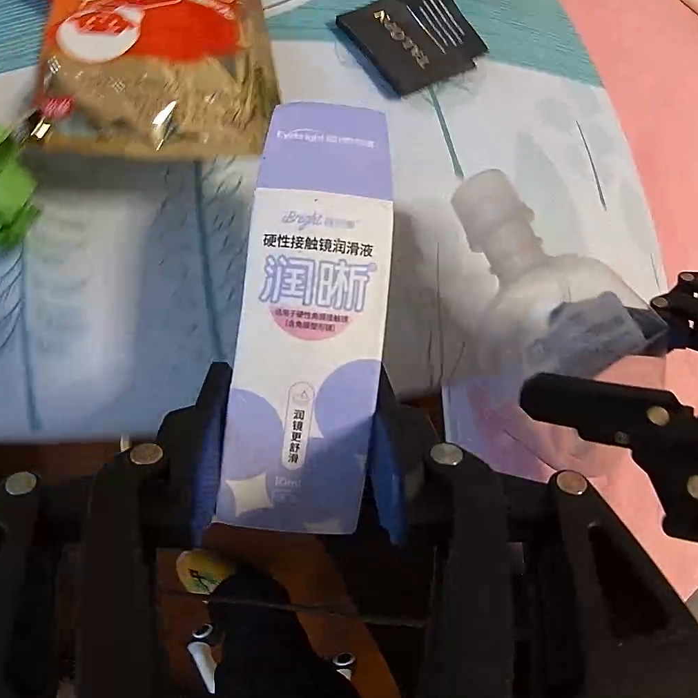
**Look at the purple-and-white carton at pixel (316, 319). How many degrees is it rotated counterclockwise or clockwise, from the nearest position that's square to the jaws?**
6° clockwise

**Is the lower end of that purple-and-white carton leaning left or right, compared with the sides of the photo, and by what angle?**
6° left

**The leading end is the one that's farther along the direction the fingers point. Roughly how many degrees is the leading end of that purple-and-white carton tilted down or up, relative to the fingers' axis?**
68° up

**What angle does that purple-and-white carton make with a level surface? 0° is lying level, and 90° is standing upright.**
7°

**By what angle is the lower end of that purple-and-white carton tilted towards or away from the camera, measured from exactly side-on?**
0°

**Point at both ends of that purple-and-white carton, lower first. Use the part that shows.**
(289, 532) and (336, 104)

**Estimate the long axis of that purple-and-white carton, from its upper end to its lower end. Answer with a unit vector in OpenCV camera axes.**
(-0.11, 0.99, 0.07)

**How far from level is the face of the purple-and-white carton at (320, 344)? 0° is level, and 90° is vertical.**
10°

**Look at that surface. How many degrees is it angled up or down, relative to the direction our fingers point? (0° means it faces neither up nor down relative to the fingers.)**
21° up

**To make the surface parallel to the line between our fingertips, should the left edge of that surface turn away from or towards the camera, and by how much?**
0°

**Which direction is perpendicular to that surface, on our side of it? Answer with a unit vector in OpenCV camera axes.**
(0.16, 0.09, -0.98)

